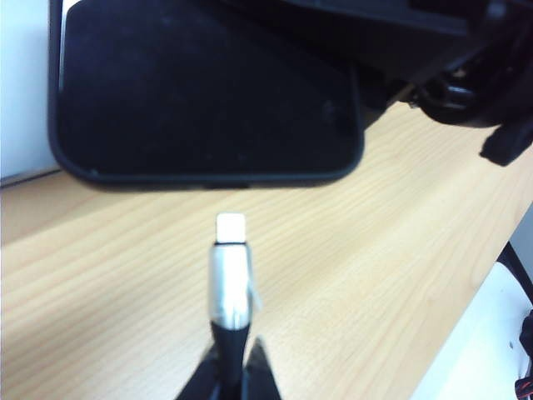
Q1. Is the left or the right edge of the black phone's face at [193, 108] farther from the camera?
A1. right

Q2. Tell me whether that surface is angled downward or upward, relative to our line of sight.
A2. up

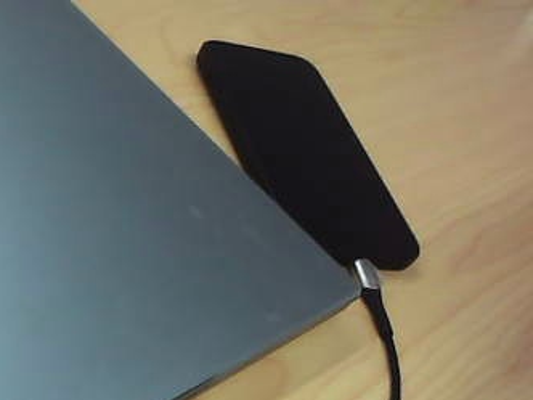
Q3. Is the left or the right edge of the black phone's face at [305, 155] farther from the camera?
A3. right

